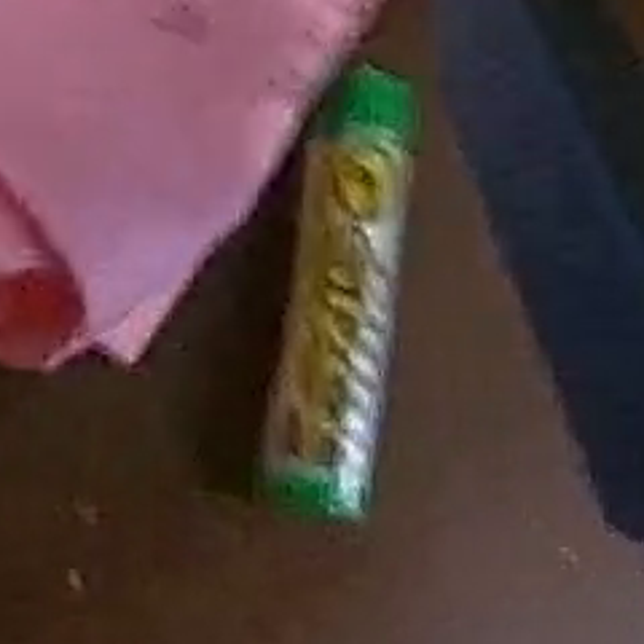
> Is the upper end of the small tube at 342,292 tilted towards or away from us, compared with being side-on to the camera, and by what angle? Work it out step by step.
Ends: upper 370,62; lower 308,520
Axis, lower to upper (right, down, forward): (0.12, -0.99, 0.10)
Result: 7 deg away
